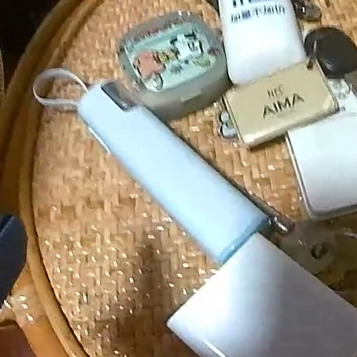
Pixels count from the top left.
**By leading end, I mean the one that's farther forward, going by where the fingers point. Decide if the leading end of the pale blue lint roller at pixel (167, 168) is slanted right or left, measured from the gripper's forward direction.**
left

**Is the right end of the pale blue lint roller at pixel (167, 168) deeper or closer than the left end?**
closer

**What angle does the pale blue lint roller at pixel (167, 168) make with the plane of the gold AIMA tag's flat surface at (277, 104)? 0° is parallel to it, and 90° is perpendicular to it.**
5 degrees

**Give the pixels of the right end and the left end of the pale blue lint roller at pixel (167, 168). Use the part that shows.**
(249, 244) and (87, 89)

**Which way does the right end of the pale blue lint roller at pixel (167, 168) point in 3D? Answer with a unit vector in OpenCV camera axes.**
x=0.66, y=0.63, z=-0.42

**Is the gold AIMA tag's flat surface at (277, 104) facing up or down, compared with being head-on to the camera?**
up

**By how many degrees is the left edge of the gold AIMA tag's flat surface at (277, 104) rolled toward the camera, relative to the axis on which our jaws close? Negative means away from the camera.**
-17

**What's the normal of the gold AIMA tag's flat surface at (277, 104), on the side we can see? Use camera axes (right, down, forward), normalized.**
x=-0.32, y=-0.14, z=-0.94

